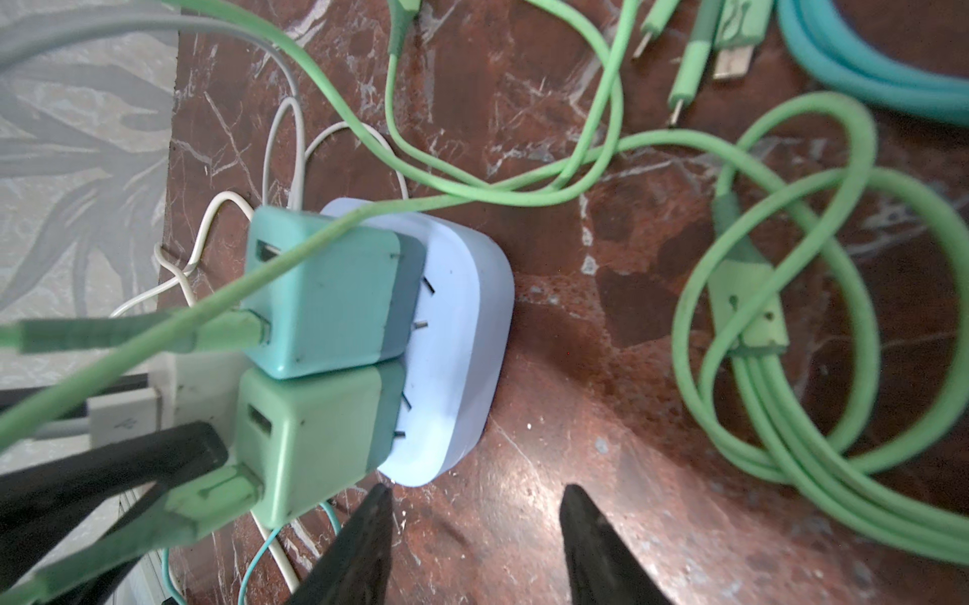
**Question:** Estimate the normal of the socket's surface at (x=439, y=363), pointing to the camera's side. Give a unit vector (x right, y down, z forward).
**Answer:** x=-0.42, y=0.07, z=-0.90

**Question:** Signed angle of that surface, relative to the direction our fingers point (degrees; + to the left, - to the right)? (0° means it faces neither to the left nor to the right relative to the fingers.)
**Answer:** 29

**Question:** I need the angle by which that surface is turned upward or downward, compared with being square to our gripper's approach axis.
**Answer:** Up by 22 degrees.

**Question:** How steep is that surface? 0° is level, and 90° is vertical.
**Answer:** 7 degrees.

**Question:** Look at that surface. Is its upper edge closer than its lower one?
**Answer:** Yes.

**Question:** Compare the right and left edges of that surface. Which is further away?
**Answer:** Left.

